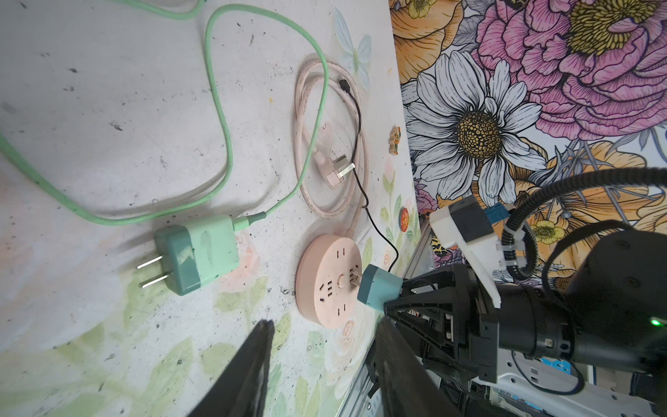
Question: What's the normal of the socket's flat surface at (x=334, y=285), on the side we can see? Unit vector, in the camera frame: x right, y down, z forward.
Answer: [0.80, 0.04, -0.60]

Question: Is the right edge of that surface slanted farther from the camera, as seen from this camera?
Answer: yep

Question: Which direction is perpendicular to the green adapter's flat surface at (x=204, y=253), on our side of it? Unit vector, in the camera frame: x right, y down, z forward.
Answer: [0.81, 0.03, -0.58]

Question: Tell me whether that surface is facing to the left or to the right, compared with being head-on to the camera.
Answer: right

